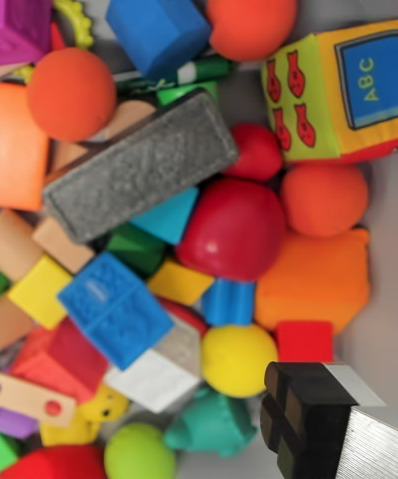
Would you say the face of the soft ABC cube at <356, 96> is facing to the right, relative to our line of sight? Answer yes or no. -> Yes.
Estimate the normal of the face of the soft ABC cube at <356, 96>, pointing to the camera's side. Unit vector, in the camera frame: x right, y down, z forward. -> x=0.31, y=0.19, z=-0.93
